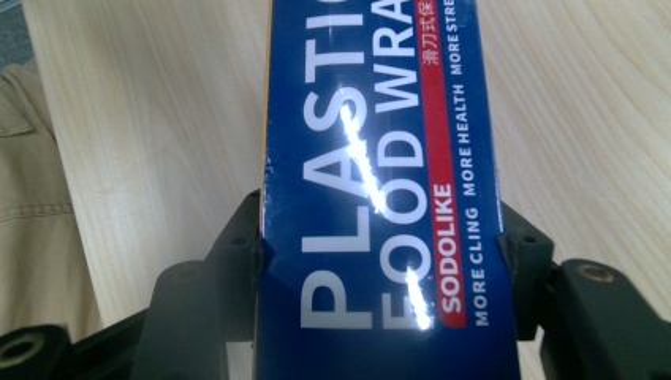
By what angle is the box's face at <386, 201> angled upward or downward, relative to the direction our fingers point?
30° upward
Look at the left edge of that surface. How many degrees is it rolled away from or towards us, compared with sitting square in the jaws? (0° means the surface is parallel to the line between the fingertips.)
3° away from us
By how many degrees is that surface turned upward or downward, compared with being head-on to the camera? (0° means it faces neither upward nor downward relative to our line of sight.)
10° upward
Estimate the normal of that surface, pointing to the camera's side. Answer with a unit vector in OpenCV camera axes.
(-0.04, -0.20, -0.98)
